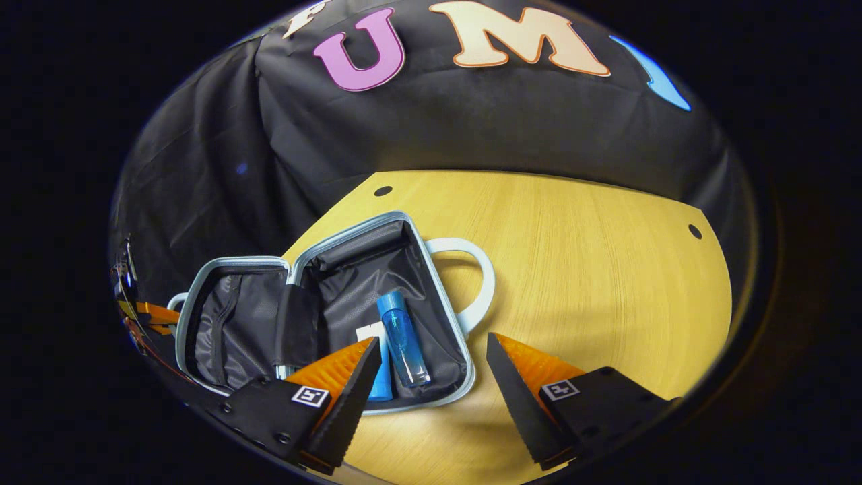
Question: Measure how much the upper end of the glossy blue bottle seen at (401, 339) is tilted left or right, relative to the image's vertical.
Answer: left by 17°

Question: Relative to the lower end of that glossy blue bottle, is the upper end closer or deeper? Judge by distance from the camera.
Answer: deeper

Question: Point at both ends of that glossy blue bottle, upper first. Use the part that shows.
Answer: (388, 292) and (417, 386)

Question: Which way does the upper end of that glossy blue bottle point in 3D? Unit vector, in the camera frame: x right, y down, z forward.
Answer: x=-0.29, y=-0.68, z=0.68

